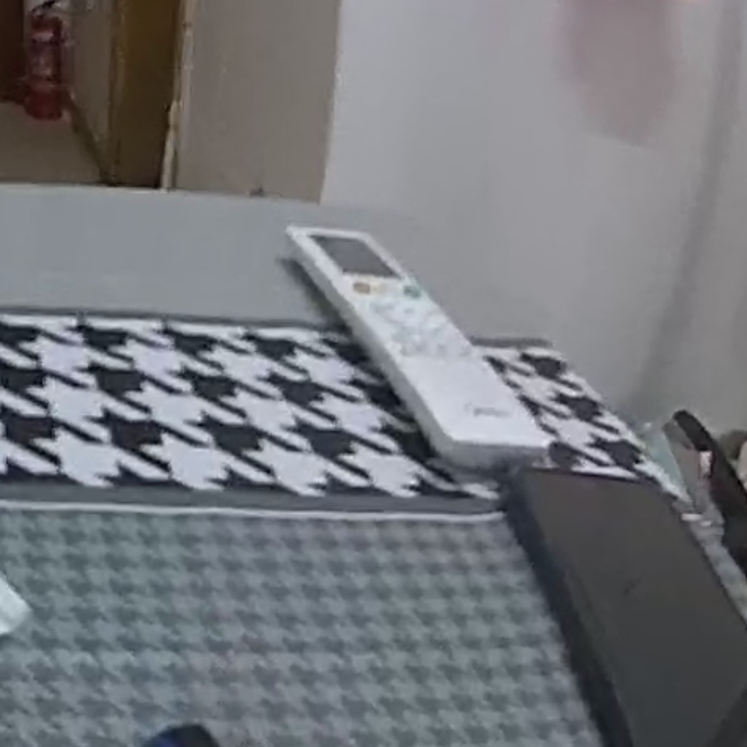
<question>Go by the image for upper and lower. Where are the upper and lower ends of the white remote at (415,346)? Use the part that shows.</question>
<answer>(297,217) and (522,483)</answer>
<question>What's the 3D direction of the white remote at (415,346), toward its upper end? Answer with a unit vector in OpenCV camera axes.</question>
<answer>(-0.40, -0.50, 0.77)</answer>
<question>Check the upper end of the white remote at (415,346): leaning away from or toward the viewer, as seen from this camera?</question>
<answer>Away.</answer>
